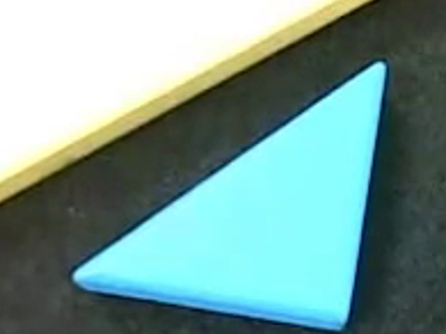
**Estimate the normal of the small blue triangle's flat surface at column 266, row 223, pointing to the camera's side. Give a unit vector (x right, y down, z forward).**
(-0.07, -0.28, -0.96)

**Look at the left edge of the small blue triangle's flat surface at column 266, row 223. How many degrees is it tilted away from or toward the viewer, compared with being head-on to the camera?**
away from the viewer by 2 degrees

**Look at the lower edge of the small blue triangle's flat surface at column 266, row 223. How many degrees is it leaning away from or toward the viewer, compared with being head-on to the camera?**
toward the viewer by 13 degrees

